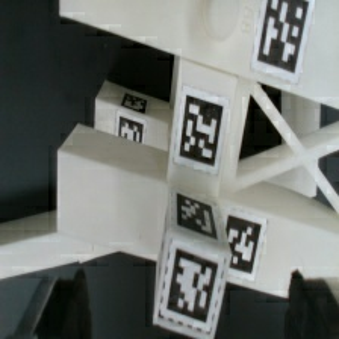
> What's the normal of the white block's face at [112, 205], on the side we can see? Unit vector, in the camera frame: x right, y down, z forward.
[-0.01, 0.34, -0.94]
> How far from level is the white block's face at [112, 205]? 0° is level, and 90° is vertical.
1°
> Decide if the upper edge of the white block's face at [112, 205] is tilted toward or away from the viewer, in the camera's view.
Toward the viewer
